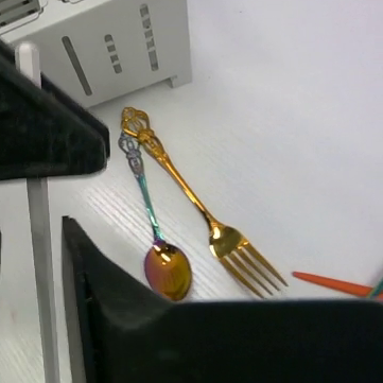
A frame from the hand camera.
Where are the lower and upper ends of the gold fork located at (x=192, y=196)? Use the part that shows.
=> (x=268, y=296) and (x=124, y=108)
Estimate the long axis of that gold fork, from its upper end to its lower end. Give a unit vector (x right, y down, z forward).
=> [0.56, 0.77, -0.31]
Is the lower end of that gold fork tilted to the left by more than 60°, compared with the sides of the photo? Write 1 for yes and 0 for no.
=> 0
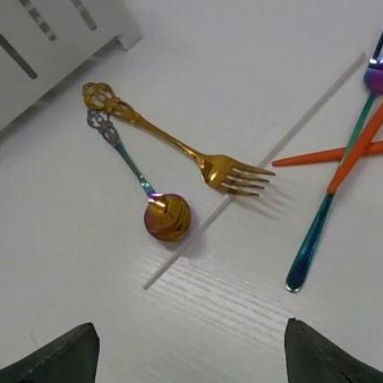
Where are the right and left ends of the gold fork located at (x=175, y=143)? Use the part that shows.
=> (x=261, y=196) and (x=83, y=87)
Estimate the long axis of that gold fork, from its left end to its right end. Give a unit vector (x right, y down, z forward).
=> [0.73, 0.47, -0.50]
